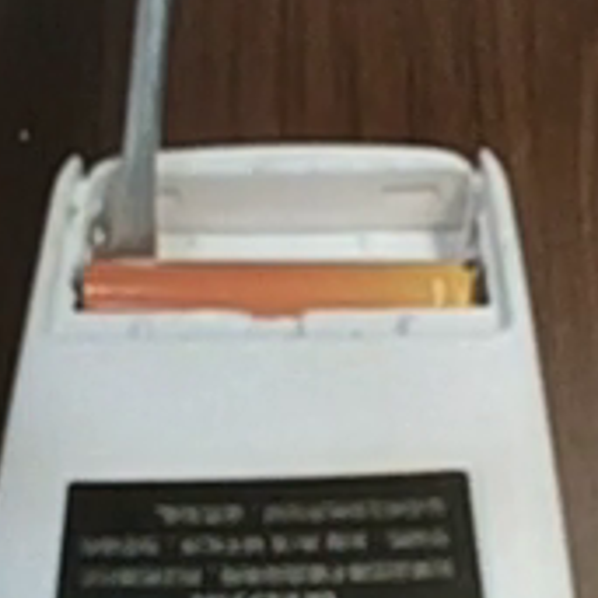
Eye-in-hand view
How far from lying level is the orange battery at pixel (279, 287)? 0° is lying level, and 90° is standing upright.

1 degree

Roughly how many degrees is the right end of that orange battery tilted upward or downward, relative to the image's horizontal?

0 degrees

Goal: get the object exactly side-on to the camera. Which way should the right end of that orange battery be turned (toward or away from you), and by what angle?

turn it away from me by 8 degrees

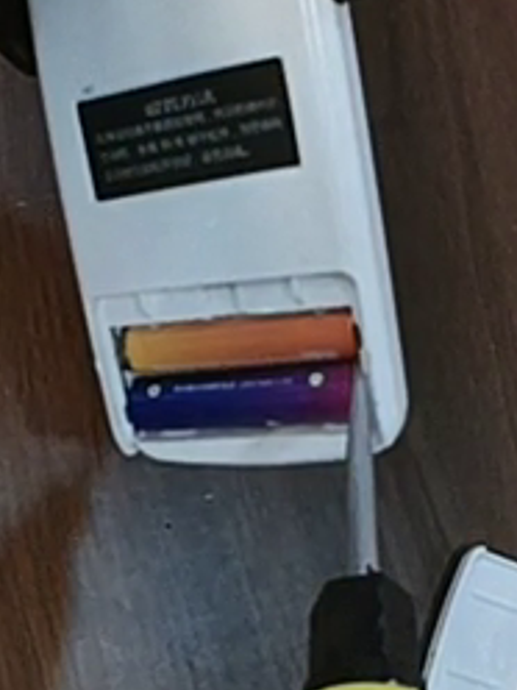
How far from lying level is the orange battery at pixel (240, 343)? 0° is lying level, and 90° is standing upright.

41 degrees

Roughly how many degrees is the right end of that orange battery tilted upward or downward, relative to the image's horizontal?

up by 5 degrees

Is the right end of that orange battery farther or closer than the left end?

closer

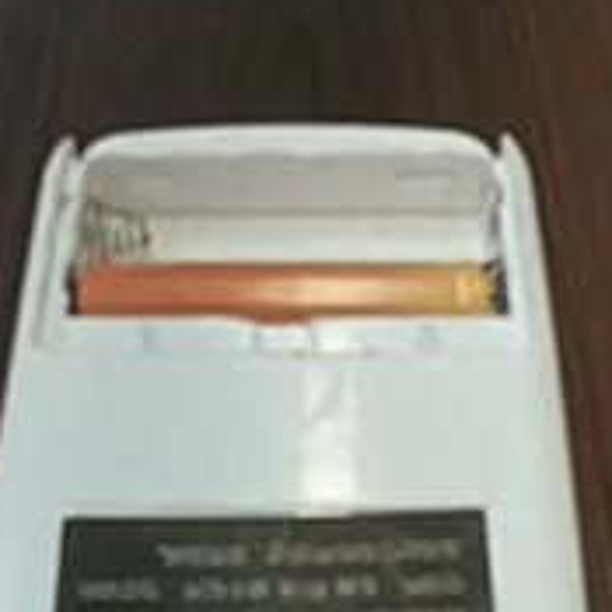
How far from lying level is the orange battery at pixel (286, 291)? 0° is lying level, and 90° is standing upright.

32 degrees

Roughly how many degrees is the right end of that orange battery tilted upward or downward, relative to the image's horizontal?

0 degrees

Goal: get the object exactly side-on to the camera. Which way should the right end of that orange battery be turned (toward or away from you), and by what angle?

0 degrees

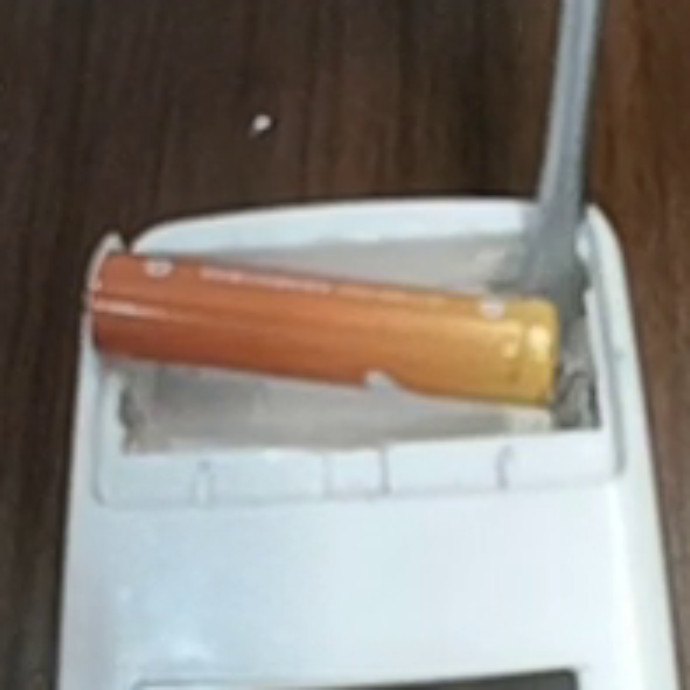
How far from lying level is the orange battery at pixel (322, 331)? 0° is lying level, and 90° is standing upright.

9 degrees

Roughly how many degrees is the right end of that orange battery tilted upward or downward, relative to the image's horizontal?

down by 7 degrees

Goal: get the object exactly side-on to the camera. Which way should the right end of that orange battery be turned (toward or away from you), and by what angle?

turn it away from me by 7 degrees

